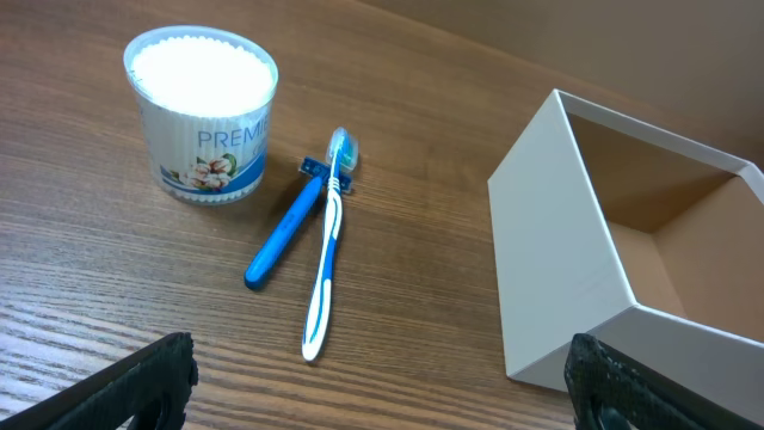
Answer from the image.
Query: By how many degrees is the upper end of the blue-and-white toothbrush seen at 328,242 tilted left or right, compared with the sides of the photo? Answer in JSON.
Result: {"direction": "right", "degrees": 8}
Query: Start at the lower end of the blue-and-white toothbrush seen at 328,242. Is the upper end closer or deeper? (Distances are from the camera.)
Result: Deeper
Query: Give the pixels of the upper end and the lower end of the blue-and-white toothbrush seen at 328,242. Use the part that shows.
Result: 344,128 and 312,361
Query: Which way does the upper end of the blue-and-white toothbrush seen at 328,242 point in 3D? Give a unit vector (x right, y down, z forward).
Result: (0.03, -0.80, 0.60)
